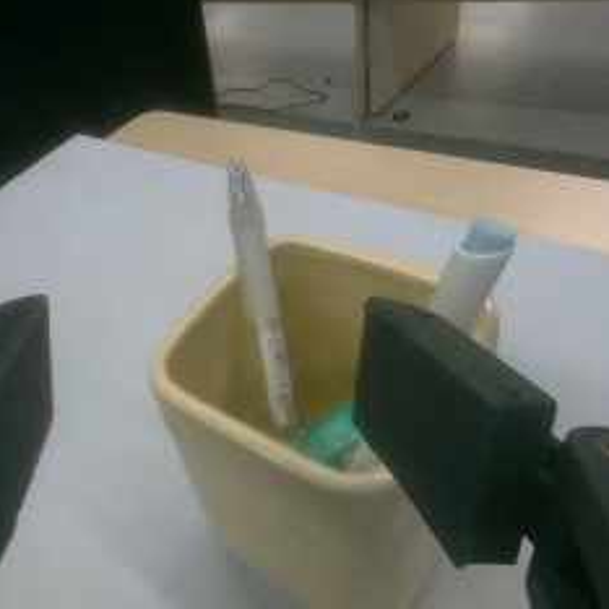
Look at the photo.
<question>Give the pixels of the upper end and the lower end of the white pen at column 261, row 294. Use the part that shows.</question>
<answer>column 234, row 159 and column 287, row 431</answer>
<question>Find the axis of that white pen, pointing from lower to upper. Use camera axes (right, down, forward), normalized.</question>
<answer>[-0.17, -0.97, -0.19]</answer>
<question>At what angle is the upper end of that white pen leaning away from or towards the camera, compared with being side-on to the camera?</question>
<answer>towards by 10 degrees</answer>
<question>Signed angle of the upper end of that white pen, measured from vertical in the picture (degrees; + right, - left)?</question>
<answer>-11</answer>
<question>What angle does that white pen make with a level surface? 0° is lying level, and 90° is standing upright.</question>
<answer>56 degrees</answer>
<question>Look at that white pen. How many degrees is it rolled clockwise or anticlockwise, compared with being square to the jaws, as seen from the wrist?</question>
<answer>anticlockwise by 13 degrees</answer>
